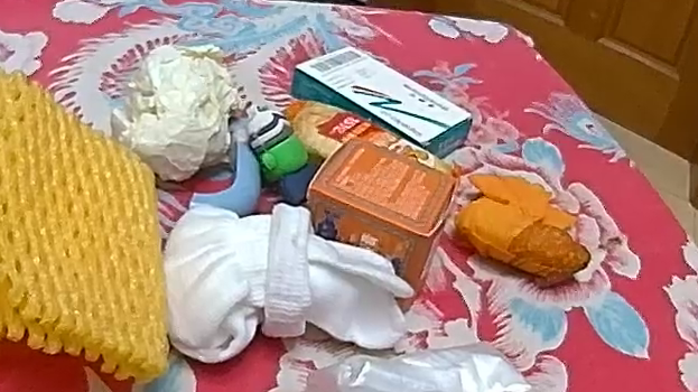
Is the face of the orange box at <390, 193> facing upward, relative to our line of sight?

yes

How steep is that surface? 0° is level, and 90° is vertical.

1°

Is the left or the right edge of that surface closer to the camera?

left

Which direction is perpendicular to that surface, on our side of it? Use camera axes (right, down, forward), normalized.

[0.20, -0.77, -0.60]

